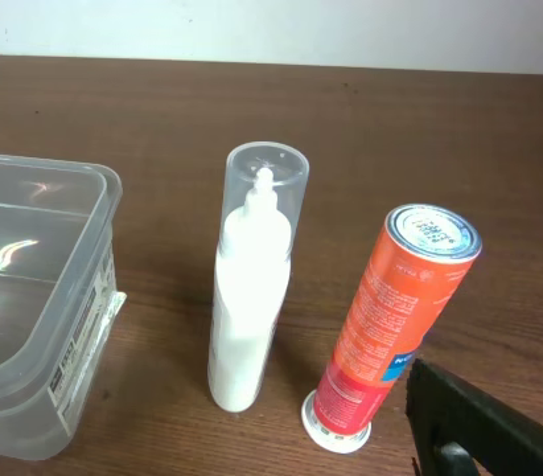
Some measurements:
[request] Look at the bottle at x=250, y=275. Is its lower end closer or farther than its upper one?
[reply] farther
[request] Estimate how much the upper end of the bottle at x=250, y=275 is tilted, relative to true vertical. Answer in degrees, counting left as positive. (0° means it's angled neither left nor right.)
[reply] 0
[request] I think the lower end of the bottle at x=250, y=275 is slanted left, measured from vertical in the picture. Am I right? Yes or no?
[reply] yes
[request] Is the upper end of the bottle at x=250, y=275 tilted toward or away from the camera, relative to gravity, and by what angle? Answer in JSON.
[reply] {"direction": "away", "degrees": 9}
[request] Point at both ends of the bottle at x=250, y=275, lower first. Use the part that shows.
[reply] x=229, y=411 and x=270, y=143
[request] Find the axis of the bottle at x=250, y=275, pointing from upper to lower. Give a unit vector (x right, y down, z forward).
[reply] x=-0.14, y=0.81, z=0.56
